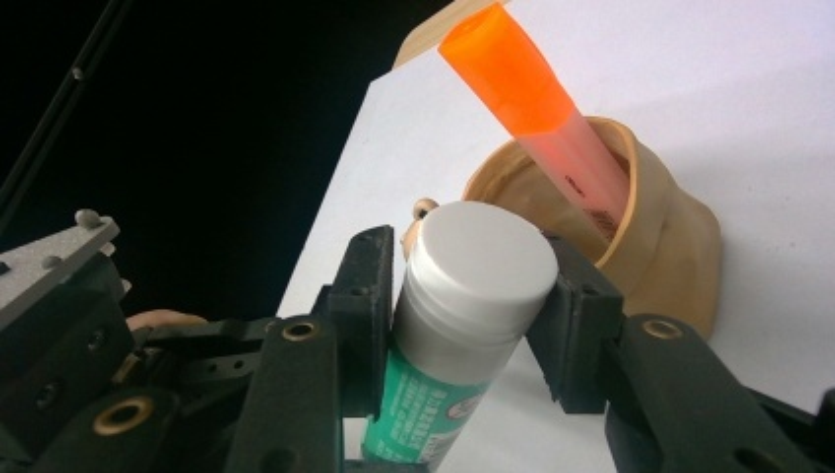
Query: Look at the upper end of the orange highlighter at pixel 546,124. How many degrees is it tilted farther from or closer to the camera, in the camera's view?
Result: Closer by 32 degrees.
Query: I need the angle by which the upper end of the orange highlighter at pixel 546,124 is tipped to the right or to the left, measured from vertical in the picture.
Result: Left by 38 degrees.
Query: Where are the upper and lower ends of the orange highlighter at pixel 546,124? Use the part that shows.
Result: 464,19 and 627,229
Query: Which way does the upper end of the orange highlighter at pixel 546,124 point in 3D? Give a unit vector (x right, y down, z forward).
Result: [-0.68, -0.57, -0.47]
